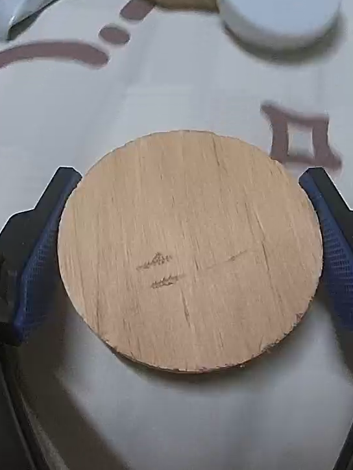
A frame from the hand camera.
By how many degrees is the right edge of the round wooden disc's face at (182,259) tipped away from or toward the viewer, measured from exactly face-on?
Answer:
1 deg toward
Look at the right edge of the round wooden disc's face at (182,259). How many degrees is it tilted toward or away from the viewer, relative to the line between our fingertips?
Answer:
1 deg away
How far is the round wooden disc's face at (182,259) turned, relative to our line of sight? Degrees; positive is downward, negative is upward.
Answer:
-17
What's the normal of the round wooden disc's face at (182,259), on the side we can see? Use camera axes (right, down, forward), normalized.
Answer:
(-0.02, -0.34, -0.94)
